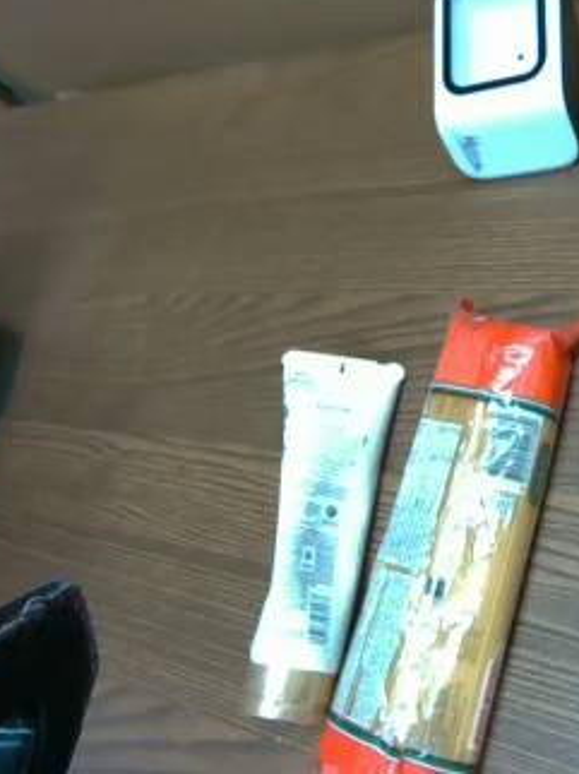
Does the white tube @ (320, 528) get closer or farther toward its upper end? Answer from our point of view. Farther
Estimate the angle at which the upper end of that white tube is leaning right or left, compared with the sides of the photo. Right by 10°
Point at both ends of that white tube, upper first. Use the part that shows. (349, 355) and (288, 720)
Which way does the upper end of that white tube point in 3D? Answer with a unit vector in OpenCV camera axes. [0.18, -0.93, 0.33]
